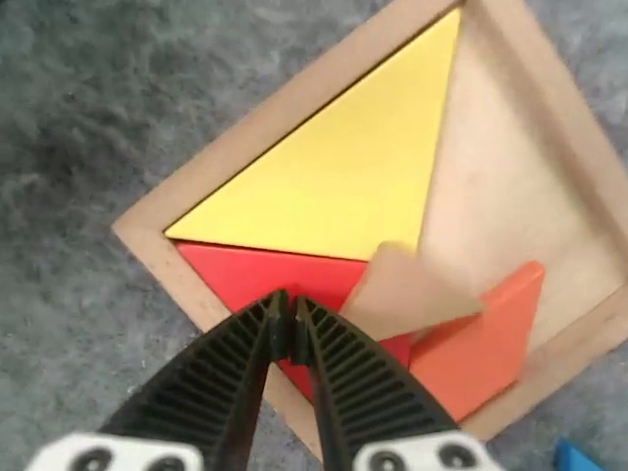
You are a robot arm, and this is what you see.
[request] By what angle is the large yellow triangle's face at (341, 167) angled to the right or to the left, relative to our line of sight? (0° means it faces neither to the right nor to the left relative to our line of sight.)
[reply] To the right by 8°
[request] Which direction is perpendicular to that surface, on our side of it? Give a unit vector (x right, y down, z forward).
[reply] (0.09, 0.17, -0.98)
